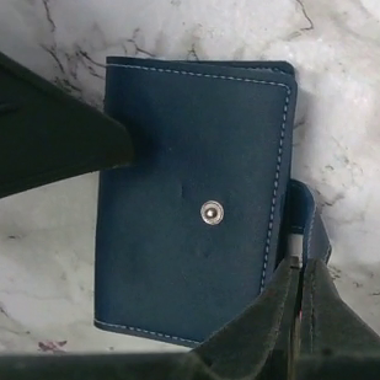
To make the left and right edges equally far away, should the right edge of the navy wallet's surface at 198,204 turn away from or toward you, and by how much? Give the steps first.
Normal (right, down, forward): (-0.42, 0.08, -0.90)
Result: Turn it 24° away from me.
